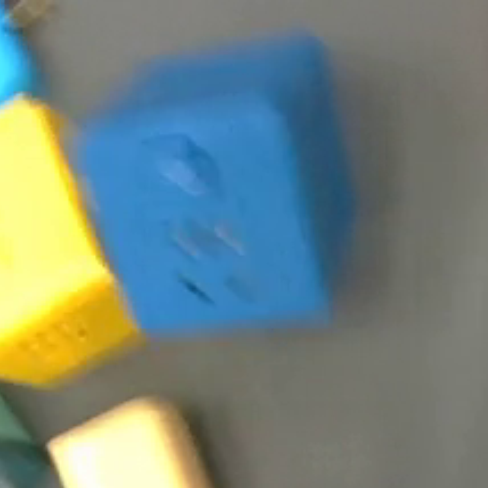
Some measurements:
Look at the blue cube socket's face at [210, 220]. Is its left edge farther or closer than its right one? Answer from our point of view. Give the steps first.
Normal (right, down, forward): x=-0.20, y=0.42, z=-0.88
Result: Farther.
